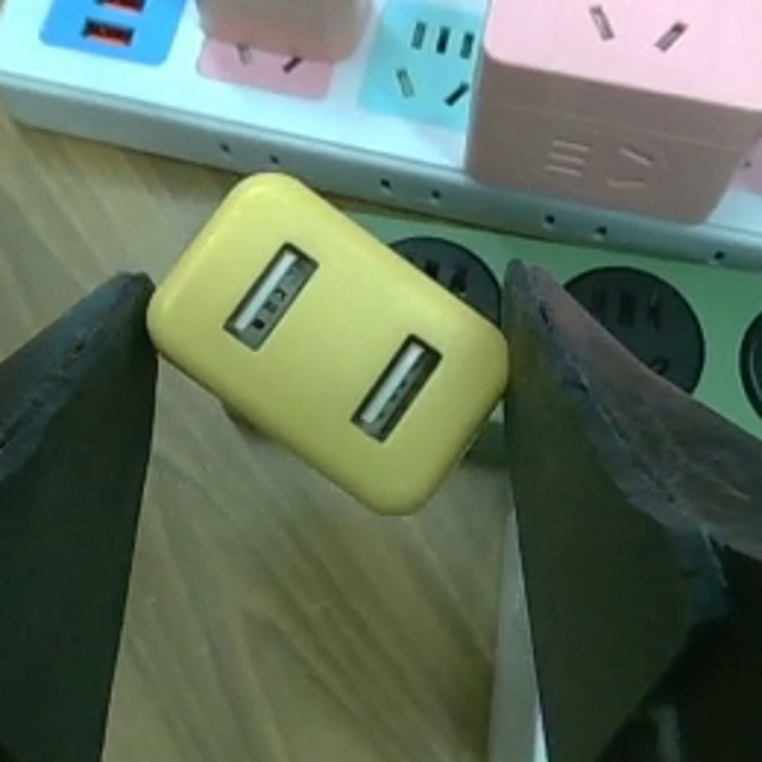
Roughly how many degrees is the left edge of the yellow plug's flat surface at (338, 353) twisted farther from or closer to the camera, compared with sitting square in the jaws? 7 deg closer to the camera.
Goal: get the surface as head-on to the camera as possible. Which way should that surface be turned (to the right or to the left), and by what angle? Turn it 5 deg to the left.
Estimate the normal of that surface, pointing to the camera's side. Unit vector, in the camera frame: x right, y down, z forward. (0.12, 0.01, -0.99)
